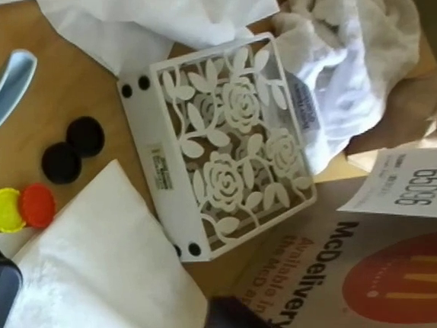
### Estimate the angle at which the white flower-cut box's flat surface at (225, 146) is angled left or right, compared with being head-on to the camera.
54° right

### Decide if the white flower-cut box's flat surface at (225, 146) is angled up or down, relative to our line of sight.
up

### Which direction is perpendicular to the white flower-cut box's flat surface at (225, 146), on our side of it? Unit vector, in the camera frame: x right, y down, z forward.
x=0.79, y=-0.17, z=-0.60

